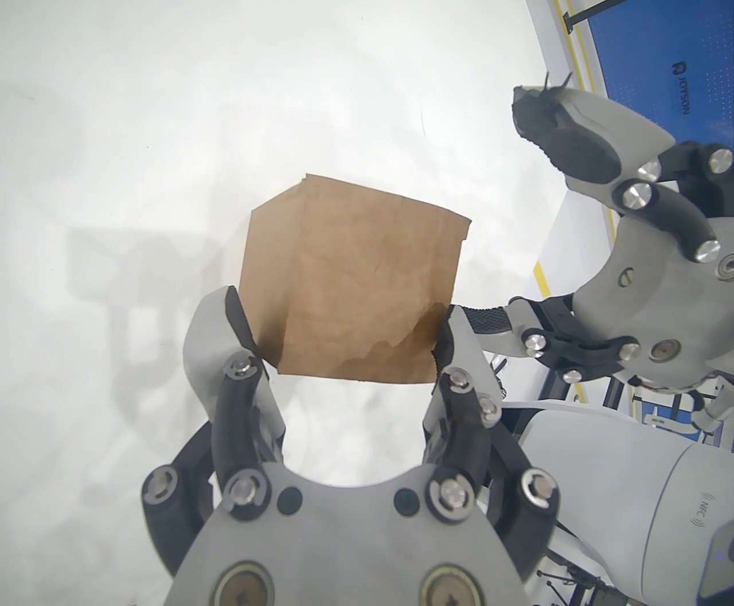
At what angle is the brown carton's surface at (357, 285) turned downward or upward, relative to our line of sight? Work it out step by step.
Normal (right, down, forward): x=0.35, y=0.08, z=-0.93
Result: 1° down
